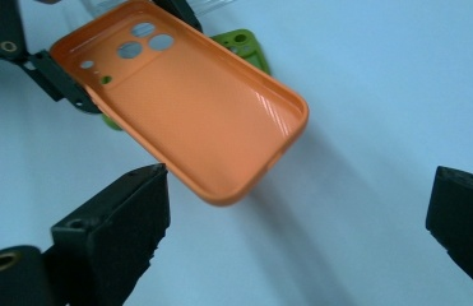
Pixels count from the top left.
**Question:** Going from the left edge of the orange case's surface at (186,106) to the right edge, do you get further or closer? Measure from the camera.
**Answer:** Closer

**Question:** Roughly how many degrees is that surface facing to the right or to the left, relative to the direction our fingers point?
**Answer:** Left by 3 degrees

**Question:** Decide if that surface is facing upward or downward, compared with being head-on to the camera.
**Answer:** Up

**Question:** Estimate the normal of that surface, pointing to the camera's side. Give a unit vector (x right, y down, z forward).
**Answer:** (-0.14, -0.42, -0.90)

